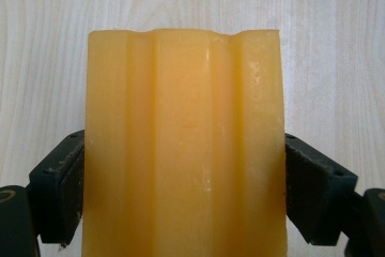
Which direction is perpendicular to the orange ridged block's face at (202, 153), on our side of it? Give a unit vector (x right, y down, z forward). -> [0.21, -0.07, -0.98]
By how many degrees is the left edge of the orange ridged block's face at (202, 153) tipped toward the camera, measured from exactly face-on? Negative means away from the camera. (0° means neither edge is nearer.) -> 14
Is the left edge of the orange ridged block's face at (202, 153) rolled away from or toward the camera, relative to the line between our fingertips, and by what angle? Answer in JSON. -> {"direction": "toward", "degrees": 4}
